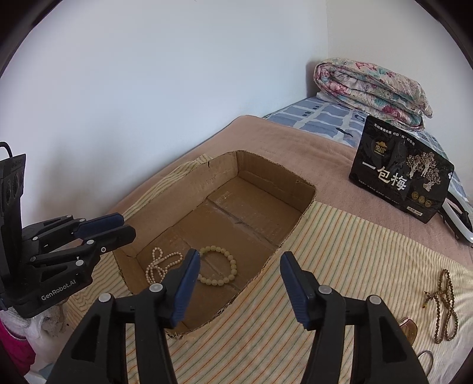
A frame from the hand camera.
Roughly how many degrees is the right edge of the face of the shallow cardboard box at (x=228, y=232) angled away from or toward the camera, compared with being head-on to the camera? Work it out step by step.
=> Normal (right, down, forward): (-0.08, -0.71, -0.70)
Result: 8° toward the camera
